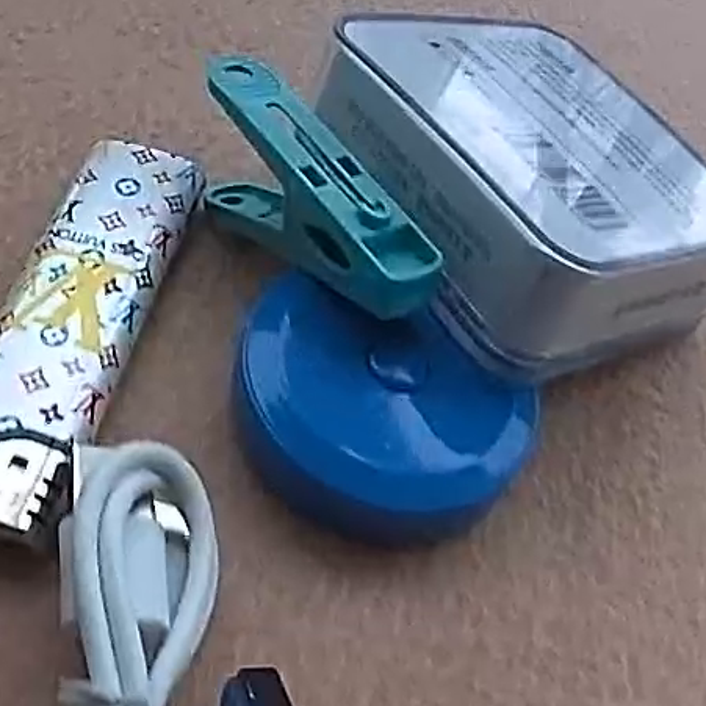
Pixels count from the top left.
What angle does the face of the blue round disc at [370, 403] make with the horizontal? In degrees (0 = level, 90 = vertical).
2°

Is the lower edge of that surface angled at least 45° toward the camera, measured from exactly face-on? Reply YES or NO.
NO

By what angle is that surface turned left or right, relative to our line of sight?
16° right

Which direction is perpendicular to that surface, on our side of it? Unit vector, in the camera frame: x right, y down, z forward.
[0.22, -0.57, -0.79]

